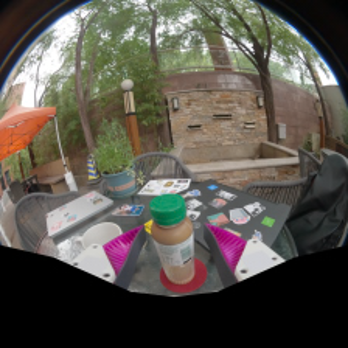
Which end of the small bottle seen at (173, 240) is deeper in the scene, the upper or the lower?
Lower.
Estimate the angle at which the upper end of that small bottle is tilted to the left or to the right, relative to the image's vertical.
11 degrees left.
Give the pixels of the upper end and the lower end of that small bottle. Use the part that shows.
(165, 195) and (182, 284)
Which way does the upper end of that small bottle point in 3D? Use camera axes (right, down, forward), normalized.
(-0.13, -0.96, -0.25)
